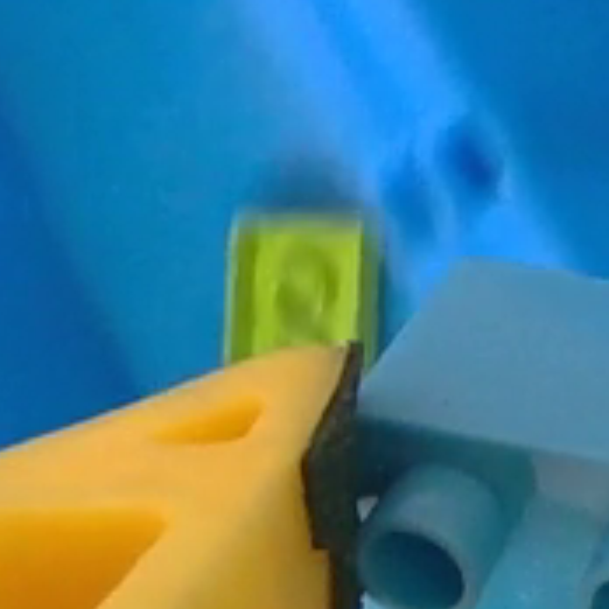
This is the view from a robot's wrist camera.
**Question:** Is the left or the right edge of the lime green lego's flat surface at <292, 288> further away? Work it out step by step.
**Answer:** Normal (right, down, forward): (-0.52, 0.14, -0.84)
Result: the left edge

